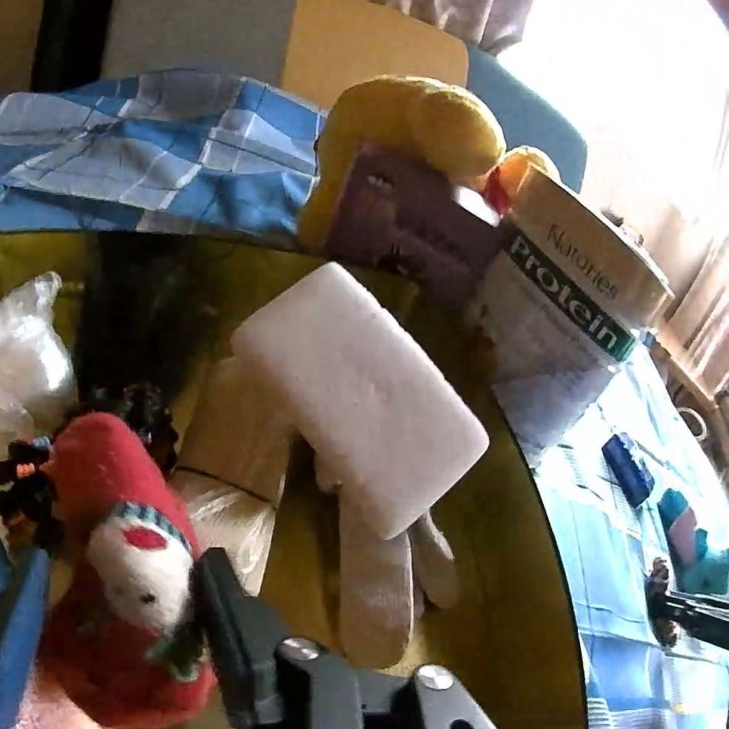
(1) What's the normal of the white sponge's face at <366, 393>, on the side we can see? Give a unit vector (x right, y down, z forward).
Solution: (0.22, -0.36, -0.90)
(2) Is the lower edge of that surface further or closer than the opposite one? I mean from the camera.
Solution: Closer
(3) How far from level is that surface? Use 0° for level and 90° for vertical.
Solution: 30 degrees
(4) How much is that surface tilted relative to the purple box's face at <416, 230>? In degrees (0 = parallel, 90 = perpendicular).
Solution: 57 degrees
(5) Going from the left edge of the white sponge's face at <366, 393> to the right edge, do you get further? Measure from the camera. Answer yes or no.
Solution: Yes
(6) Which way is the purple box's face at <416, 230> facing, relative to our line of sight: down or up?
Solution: Down
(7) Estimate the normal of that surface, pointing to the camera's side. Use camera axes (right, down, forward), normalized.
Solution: (-0.06, 0.54, -0.84)
